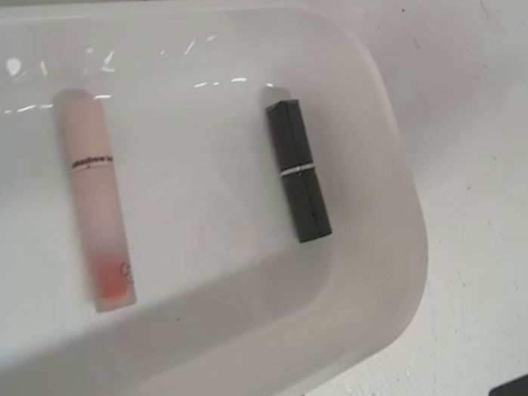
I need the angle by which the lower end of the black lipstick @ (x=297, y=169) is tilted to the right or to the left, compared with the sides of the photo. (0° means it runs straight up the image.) Right by 14 deg.
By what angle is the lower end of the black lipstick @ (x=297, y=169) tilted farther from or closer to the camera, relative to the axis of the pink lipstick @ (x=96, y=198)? Farther by 8 deg.
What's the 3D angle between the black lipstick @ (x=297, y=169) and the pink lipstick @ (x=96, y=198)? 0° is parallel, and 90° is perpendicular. 8 deg.
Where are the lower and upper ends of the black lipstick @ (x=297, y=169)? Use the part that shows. (x=315, y=240) and (x=279, y=99)
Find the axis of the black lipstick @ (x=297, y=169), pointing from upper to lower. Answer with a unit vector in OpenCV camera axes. x=0.26, y=0.97, z=0.02
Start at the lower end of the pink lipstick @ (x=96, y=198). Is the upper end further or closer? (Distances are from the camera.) Further.
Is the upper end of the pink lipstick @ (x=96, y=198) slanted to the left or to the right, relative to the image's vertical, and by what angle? Left by 9 deg.
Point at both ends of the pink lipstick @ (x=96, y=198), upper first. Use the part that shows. (x=77, y=88) and (x=114, y=309)
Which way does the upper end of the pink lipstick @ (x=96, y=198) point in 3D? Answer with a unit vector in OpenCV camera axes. x=-0.23, y=-0.97, z=0.11
